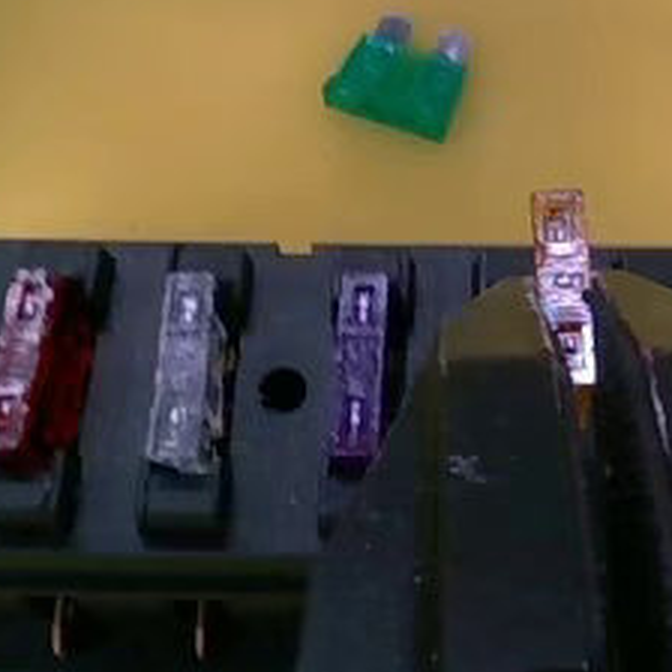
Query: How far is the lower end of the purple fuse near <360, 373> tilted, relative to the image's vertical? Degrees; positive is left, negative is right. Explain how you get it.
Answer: Ends: lower <357, 475>; upper <363, 273>
Result: 2
